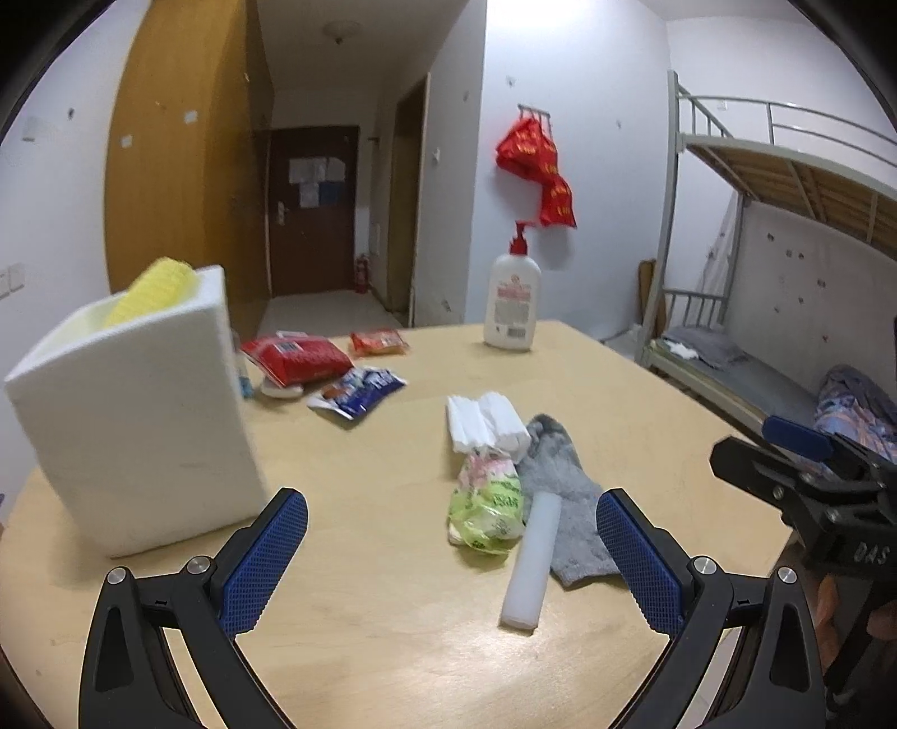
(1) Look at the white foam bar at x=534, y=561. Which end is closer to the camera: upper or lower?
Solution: Lower
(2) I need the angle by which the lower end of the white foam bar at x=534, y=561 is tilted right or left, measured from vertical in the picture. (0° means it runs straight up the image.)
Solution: 13 degrees left
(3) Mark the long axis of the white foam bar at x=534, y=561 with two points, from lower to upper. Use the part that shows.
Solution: x=517, y=628 and x=548, y=492
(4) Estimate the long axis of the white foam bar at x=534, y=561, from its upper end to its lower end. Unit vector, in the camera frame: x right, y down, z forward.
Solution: x=-0.34, y=0.42, z=-0.84
